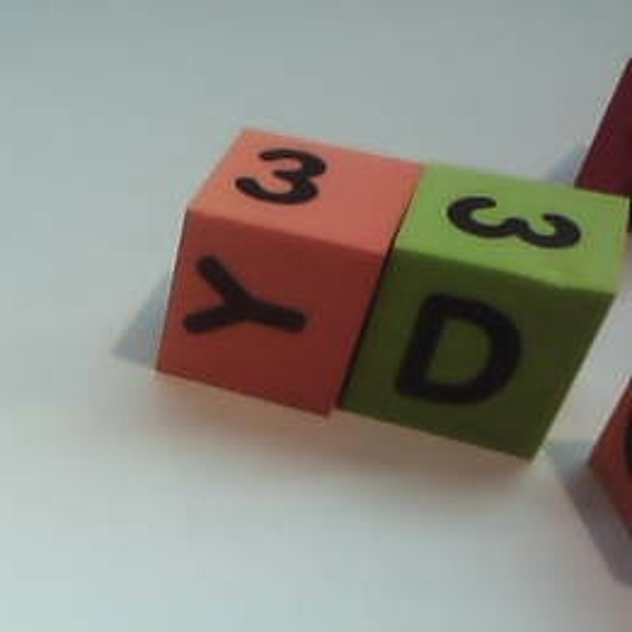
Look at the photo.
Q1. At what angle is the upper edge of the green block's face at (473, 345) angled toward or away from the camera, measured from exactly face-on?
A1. toward by 32°

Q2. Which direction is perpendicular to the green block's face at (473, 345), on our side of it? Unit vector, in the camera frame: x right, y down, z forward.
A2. [-0.20, 0.51, -0.84]

